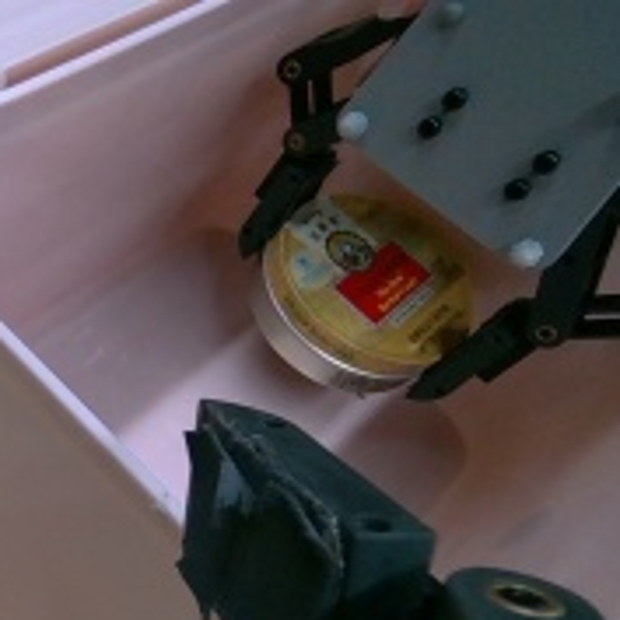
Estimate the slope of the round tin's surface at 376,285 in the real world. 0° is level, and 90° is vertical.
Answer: 9°
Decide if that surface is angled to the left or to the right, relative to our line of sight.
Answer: right
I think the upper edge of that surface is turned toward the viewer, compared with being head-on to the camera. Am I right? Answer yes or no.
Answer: no
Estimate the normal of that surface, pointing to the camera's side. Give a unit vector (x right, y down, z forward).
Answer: (0.42, -0.50, -0.76)
